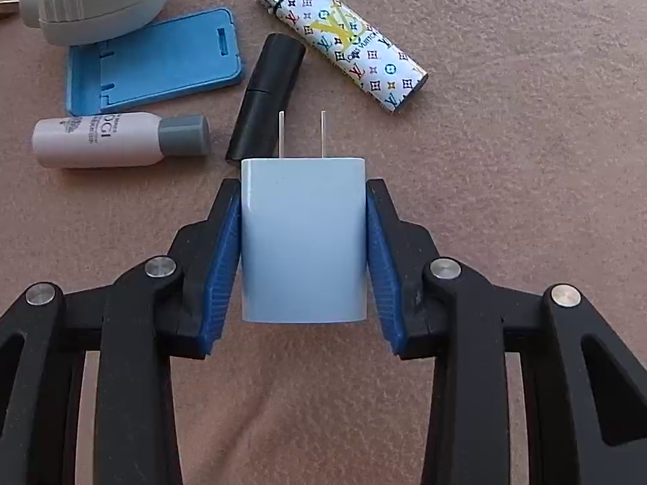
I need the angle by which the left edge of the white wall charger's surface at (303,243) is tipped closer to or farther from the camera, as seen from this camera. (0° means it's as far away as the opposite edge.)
0 degrees

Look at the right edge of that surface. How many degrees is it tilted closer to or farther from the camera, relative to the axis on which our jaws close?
0 degrees

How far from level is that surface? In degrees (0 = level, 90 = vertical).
4 degrees

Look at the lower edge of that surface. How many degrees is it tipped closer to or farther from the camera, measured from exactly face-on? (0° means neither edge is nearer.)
2 degrees farther

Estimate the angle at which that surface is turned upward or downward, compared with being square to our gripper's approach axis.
35 degrees up

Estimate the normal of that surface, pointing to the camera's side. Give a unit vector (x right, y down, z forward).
[0.05, 0.03, -1.00]

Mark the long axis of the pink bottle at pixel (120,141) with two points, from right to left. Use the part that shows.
(210,135) and (31,146)

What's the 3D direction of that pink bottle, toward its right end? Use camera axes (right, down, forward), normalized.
[0.98, -0.13, 0.14]

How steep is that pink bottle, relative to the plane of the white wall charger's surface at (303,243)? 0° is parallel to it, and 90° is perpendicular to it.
5 degrees

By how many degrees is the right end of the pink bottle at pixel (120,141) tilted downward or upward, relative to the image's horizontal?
3 degrees up

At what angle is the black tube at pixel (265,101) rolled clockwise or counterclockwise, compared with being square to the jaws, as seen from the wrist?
21 degrees CW

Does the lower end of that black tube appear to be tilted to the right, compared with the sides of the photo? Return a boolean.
false

